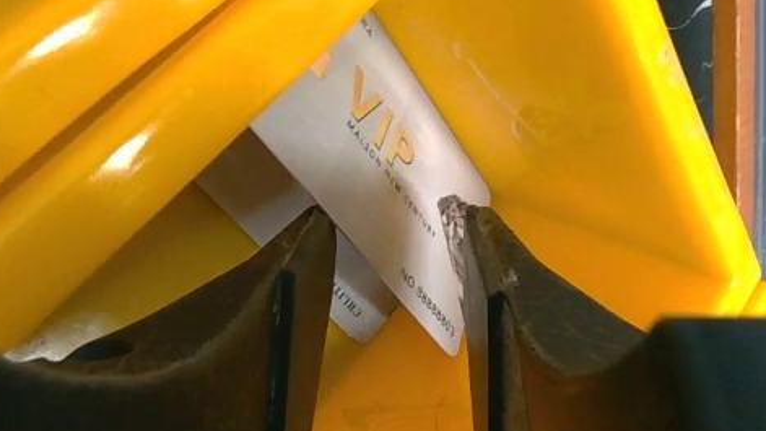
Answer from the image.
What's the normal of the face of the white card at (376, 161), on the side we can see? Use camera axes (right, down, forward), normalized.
x=0.65, y=0.12, z=-0.75
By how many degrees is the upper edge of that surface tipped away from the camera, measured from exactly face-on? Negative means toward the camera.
-5
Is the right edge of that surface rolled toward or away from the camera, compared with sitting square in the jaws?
Away.
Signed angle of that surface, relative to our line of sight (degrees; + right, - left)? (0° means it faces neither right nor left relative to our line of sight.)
40
